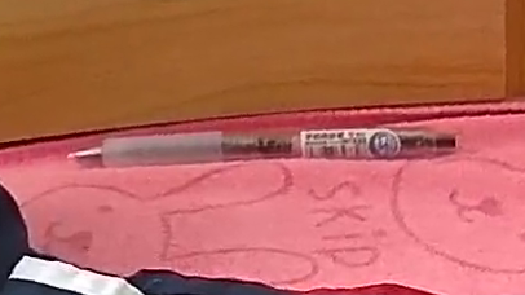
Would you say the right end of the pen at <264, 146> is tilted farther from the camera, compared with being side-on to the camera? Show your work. Ends: right <456, 143>; left <71, 156>
Axis, left to right (right, down, forward): [0.99, -0.04, -0.14]
Result: no
